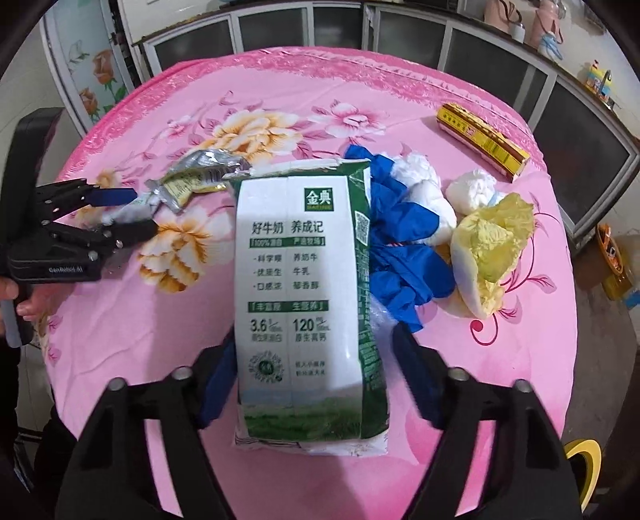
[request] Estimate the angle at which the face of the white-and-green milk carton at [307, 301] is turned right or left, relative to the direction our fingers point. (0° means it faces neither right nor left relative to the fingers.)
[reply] 5 degrees left.
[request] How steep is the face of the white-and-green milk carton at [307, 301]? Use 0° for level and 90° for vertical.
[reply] 12 degrees.
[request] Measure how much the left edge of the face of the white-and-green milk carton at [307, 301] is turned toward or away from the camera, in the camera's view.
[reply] 7 degrees away from the camera.
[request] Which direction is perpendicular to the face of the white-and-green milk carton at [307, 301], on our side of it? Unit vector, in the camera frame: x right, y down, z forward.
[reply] (-0.07, -0.30, -0.95)
